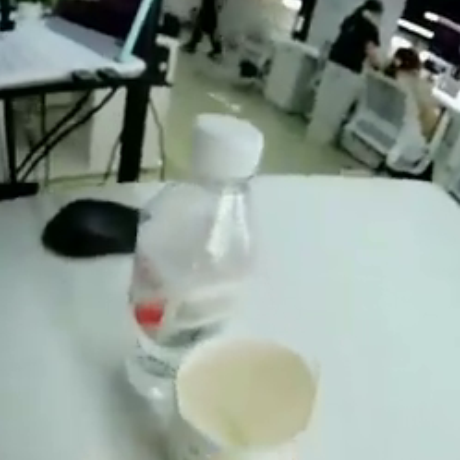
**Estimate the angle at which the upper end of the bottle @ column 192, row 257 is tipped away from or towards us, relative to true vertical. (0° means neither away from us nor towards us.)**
Away from us by 11°

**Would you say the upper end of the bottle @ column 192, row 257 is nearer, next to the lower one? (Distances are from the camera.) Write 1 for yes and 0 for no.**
1

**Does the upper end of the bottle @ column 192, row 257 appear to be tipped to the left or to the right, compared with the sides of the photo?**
To the right

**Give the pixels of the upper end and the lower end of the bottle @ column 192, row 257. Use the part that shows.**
column 239, row 119 and column 141, row 395

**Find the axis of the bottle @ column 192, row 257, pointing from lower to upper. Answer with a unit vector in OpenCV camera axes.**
[0.35, -0.87, -0.34]

